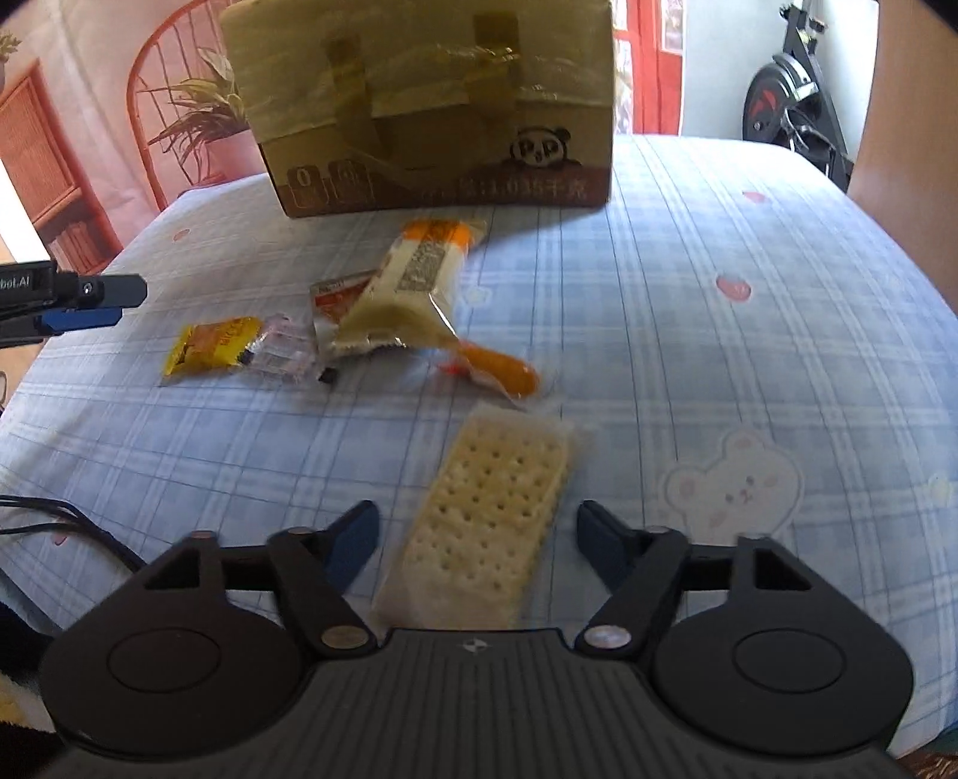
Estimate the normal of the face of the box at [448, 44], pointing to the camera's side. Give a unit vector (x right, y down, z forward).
[-0.22, 0.76, -0.61]
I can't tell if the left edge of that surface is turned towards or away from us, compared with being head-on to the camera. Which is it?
away
